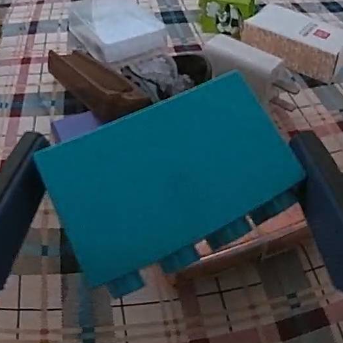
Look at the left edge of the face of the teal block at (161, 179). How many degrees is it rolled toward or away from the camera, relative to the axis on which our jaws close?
4° toward
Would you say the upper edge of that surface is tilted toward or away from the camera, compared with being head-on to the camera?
away
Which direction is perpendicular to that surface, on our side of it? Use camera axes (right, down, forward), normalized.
x=0.08, y=-0.27, z=-0.96
